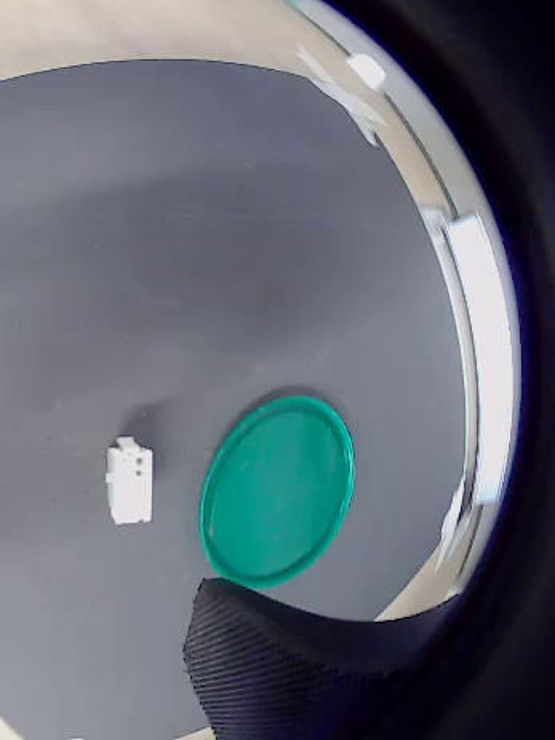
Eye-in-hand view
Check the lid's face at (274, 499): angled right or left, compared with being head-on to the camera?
Right
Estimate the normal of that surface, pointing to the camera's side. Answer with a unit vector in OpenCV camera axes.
[0.51, -0.07, -0.86]
